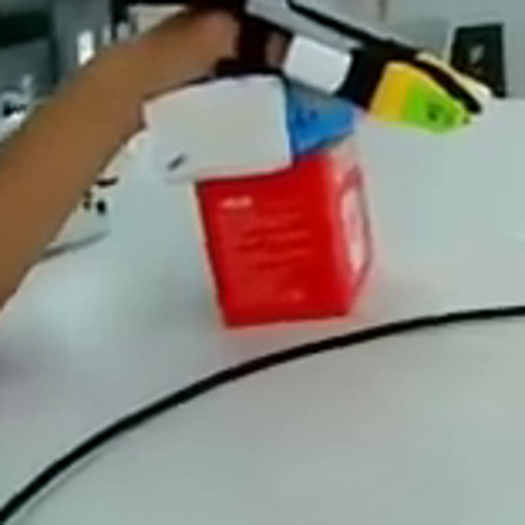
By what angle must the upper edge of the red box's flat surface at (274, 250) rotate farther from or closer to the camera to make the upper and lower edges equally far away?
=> turn it 20 degrees farther from the camera
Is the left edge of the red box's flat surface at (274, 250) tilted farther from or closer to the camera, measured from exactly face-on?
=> farther from the camera
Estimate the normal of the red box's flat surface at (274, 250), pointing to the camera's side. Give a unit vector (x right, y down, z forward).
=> x=-0.25, y=0.35, z=-0.90
